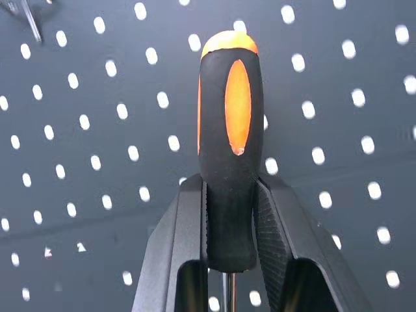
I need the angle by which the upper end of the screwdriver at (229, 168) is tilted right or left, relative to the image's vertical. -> 0°
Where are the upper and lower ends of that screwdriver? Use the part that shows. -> (229, 30) and (228, 311)
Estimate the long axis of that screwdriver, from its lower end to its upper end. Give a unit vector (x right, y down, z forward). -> x=0.00, y=-1.00, z=-0.05
